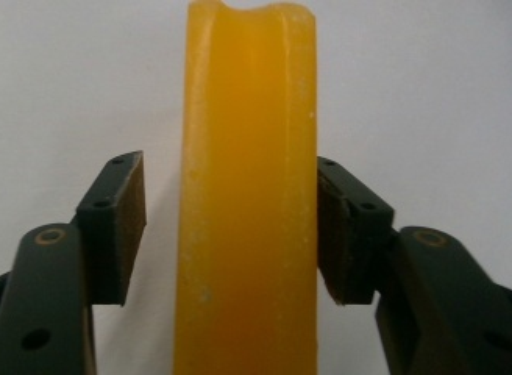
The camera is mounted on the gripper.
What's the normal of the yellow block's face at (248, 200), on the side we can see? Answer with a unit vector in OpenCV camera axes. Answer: (0.20, -0.13, -0.97)
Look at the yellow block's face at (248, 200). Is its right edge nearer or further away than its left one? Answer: Further away.
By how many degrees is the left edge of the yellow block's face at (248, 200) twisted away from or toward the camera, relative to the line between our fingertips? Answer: 2° toward.
